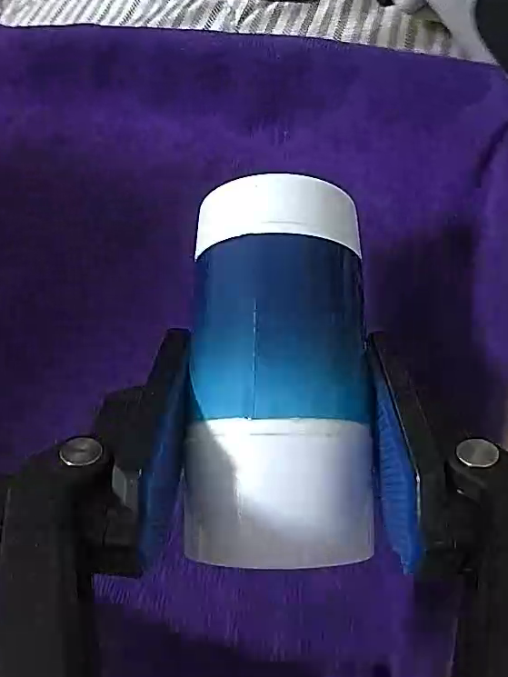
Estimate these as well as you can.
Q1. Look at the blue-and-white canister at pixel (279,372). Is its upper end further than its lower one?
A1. Yes.

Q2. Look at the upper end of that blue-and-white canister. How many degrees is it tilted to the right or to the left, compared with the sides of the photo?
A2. 1° left.

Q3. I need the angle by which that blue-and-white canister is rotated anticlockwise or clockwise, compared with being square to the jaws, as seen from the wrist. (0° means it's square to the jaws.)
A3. 1° anticlockwise.

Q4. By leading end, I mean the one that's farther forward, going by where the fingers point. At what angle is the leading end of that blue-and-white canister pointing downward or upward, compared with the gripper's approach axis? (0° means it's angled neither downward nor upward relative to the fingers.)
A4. 47° up.

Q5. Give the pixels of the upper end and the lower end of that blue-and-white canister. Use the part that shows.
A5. (276,173) and (283,569)

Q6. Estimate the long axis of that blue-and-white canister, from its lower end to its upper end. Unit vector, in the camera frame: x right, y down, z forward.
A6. (0.00, -0.97, 0.25)

